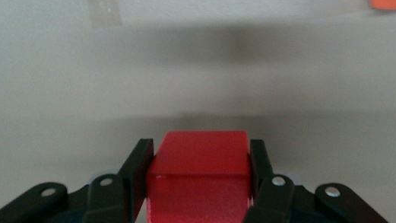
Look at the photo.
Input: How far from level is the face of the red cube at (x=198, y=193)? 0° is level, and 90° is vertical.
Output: 2°
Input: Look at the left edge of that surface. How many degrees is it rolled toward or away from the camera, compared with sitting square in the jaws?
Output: away by 1°
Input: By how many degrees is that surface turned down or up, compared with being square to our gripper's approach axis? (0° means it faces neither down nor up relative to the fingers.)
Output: down by 3°
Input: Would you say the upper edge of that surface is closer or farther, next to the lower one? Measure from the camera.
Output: closer
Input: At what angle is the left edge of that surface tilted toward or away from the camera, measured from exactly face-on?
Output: away by 6°
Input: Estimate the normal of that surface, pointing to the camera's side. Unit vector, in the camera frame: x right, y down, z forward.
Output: (-0.09, 0.35, -0.93)
